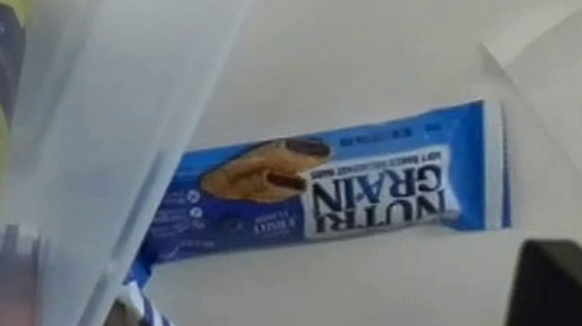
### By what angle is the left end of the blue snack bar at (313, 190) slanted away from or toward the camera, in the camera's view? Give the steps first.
Ends: left (134, 219); right (510, 158)
Axis, right to left (right, down, forward): [-0.98, 0.17, -0.07]
Result: 5 deg toward

